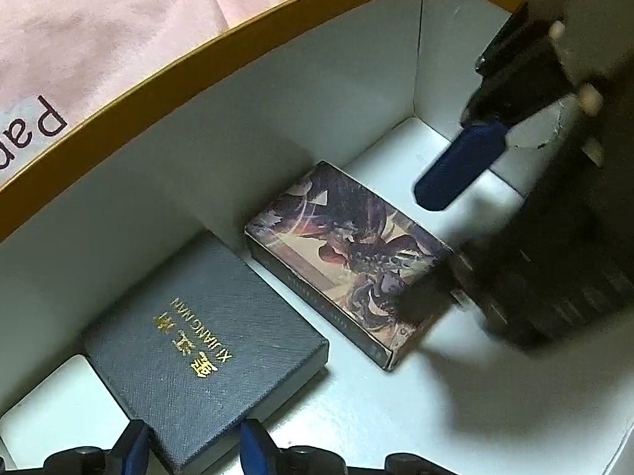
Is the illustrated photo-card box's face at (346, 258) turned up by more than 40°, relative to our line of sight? no
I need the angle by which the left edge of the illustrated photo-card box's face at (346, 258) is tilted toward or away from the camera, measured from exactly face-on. 0°
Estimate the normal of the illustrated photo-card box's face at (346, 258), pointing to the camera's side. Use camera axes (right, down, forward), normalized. (-0.05, -0.50, -0.86)
